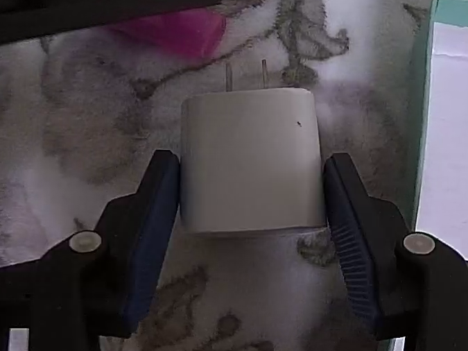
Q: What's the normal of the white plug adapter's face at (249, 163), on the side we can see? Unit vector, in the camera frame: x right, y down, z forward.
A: x=-0.03, y=-0.15, z=-0.99
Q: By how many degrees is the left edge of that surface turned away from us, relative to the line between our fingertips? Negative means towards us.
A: 0
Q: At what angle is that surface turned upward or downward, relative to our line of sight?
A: up by 10 degrees
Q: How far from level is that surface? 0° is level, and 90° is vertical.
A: 7 degrees
